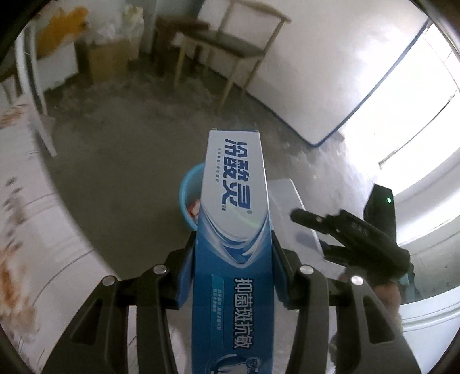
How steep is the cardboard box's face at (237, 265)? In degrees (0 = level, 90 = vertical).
18 deg.
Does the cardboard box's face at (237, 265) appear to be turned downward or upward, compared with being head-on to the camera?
Upward.
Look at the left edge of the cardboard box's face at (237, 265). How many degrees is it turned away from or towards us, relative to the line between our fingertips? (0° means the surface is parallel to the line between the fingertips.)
3 deg towards us.
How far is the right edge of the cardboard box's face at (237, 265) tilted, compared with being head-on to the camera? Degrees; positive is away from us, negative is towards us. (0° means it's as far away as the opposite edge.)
6
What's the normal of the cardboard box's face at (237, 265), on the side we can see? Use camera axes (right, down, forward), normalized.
x=0.06, y=-0.57, z=-0.82
